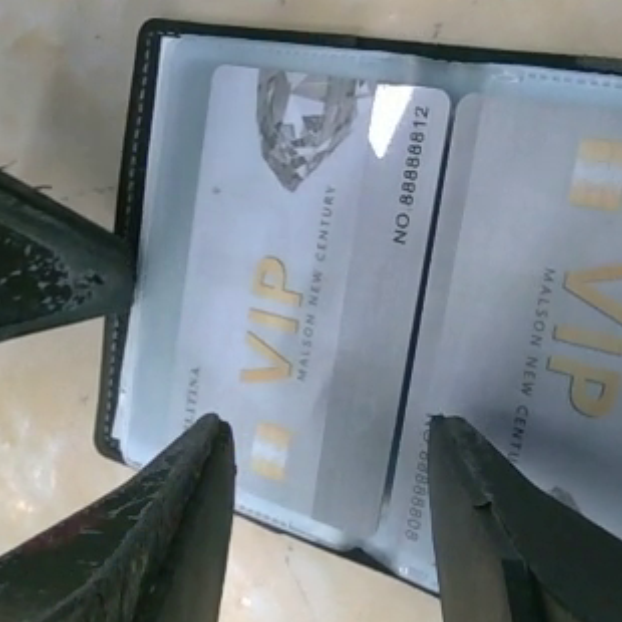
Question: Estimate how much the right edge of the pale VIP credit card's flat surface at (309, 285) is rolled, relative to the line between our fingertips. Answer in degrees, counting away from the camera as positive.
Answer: -31

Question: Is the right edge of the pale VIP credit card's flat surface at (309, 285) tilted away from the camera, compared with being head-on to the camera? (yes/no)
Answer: no

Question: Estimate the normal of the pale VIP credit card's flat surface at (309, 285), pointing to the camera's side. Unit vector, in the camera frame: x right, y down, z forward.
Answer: [-0.54, 0.05, -0.84]

